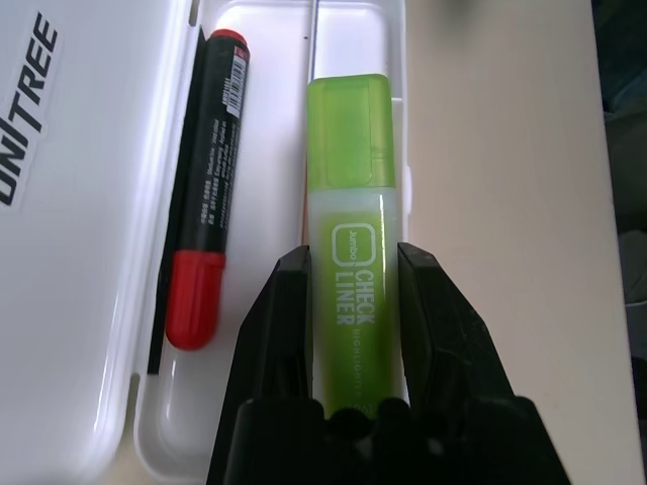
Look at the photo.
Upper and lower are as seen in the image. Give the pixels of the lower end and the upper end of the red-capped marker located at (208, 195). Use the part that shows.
(188, 350) and (230, 30)
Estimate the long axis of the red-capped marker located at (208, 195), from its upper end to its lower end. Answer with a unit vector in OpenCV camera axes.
[-0.05, 0.97, -0.24]
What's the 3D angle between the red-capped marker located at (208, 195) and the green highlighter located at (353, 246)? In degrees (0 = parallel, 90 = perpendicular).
9 deg
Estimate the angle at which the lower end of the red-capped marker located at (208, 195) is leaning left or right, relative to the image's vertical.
left by 8 deg
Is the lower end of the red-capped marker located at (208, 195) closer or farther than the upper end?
closer
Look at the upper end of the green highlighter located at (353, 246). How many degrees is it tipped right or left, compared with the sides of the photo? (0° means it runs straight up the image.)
left by 2 deg
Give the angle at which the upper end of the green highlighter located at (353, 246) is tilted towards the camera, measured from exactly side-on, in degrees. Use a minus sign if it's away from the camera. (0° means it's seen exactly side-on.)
-7
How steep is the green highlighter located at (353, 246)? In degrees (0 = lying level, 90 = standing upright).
9 deg
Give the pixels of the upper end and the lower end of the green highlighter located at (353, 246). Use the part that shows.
(346, 76) and (360, 417)
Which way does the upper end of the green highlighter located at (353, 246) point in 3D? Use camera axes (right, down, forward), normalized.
[-0.03, -0.99, 0.11]
